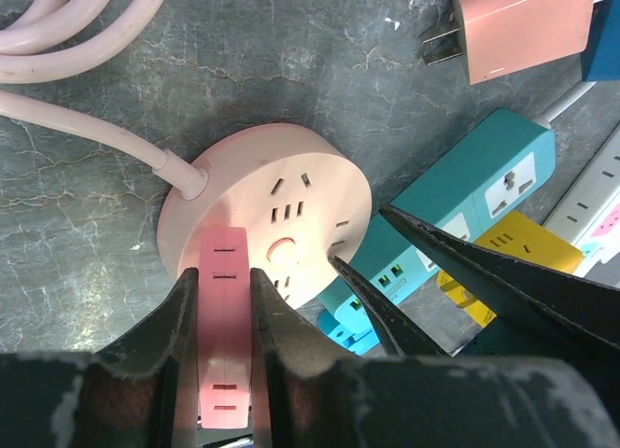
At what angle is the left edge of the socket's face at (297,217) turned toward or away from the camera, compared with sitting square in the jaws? Toward the camera by 24°.
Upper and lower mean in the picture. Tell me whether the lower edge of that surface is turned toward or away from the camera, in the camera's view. Away from the camera.
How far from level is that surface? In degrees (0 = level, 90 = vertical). 2°.
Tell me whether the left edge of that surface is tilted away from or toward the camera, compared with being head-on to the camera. Toward the camera.
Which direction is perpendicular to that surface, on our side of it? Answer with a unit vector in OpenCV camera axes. [0.54, 0.55, -0.64]
